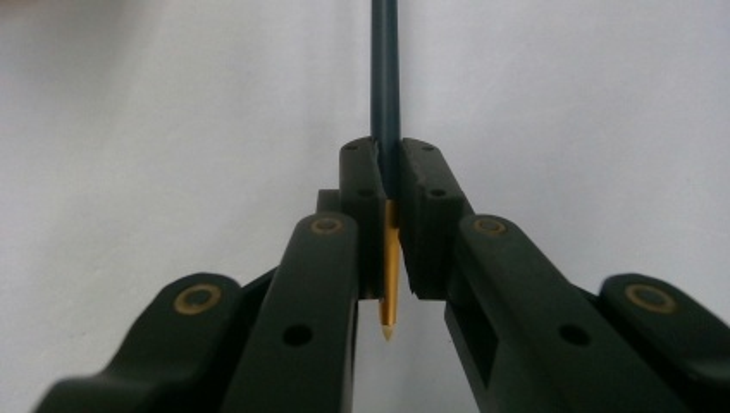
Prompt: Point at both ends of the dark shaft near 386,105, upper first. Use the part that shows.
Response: 382,0 and 389,198

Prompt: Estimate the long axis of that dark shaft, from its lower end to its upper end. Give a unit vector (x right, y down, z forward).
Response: x=-0.02, y=-0.99, z=0.14

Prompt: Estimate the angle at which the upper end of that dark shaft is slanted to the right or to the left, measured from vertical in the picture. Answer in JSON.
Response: {"direction": "left", "degrees": 2}

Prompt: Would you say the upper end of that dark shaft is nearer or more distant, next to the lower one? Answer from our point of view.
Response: More distant.

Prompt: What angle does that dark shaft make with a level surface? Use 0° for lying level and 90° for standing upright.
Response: 9°.

